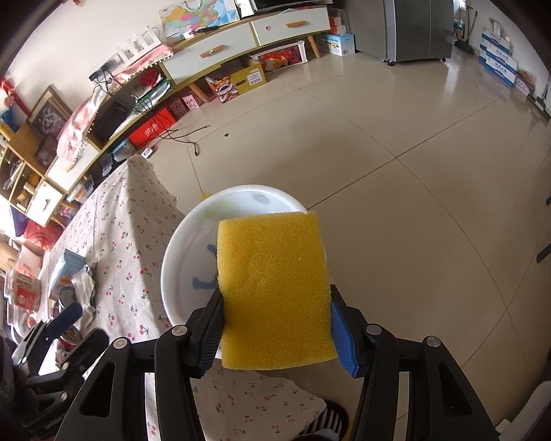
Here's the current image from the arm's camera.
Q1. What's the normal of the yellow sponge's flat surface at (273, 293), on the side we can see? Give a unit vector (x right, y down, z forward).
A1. x=-0.05, y=-0.42, z=-0.91

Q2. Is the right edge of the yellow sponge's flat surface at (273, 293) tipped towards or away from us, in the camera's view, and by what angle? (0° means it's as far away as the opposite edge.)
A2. Towards by 3 degrees

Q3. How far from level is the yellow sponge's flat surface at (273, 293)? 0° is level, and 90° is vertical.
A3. 11 degrees

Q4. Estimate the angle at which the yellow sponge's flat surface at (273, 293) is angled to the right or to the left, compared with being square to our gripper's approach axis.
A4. Left by 3 degrees

